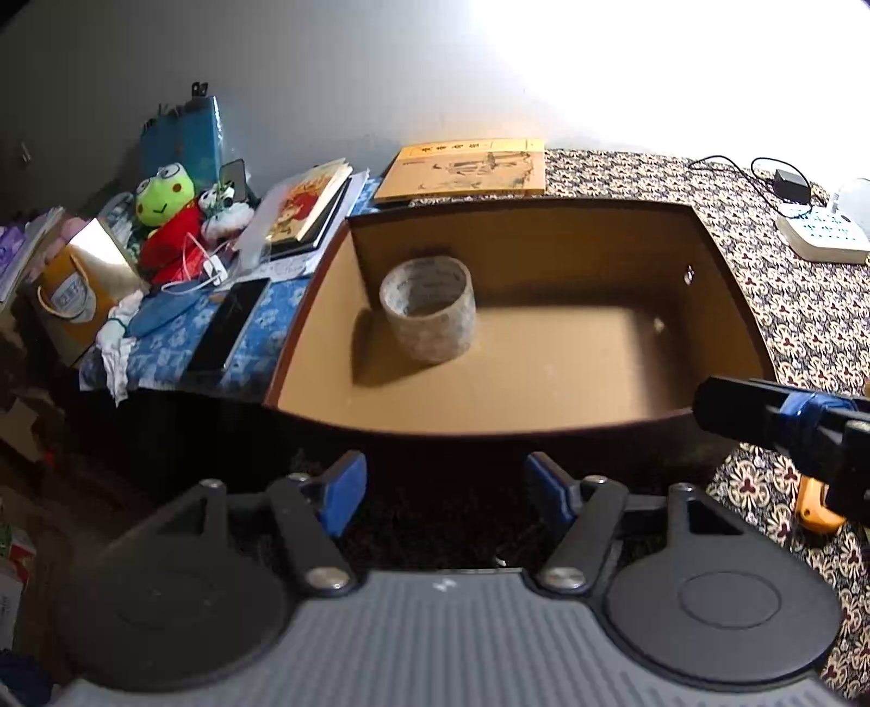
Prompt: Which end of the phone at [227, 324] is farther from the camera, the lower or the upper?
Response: upper

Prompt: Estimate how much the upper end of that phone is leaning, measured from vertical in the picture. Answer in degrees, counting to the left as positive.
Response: -31

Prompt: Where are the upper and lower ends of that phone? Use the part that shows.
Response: [260, 272] and [196, 377]

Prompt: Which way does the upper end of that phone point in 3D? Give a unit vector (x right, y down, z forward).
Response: (0.19, -0.78, 0.60)

